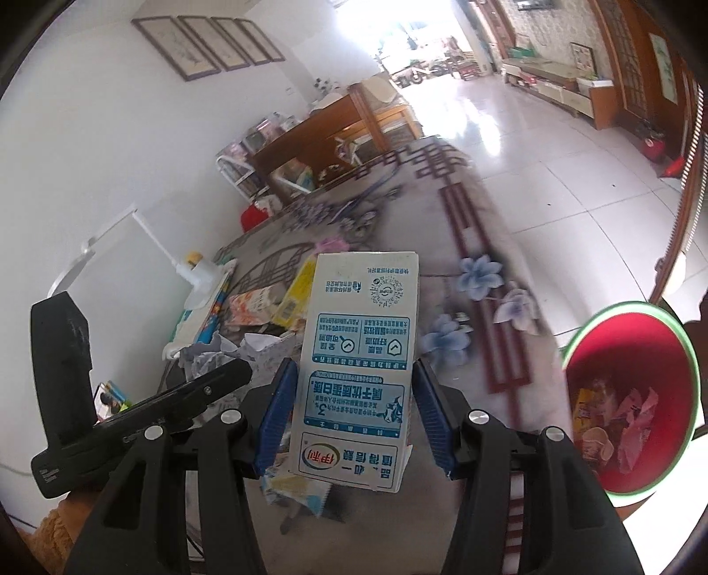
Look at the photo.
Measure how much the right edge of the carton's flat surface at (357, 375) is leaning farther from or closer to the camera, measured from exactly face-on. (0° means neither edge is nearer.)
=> closer by 12 degrees
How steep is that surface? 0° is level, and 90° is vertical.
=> 26 degrees
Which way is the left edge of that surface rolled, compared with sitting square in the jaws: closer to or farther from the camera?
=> farther
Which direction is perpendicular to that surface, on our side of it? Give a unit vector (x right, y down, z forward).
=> (-0.23, -0.38, -0.90)
